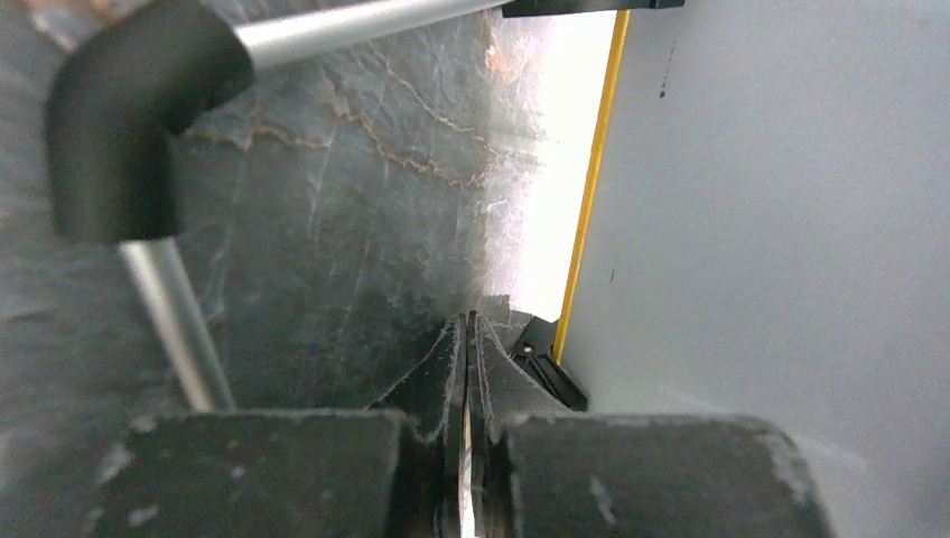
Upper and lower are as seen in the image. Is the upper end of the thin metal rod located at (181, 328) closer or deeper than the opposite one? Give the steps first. Ends: upper (146, 237); lower (217, 417)
Axis, lower to upper (right, down, forward): [0.05, -0.82, -0.57]
Result: closer
